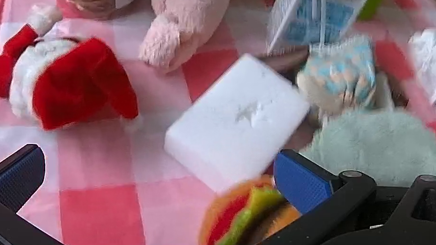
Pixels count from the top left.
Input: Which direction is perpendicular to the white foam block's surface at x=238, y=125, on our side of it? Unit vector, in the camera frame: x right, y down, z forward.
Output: [0.16, -0.44, -0.88]
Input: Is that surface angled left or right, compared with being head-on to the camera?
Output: Right
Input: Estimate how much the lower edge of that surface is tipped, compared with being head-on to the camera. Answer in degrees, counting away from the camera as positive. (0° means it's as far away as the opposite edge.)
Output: -26
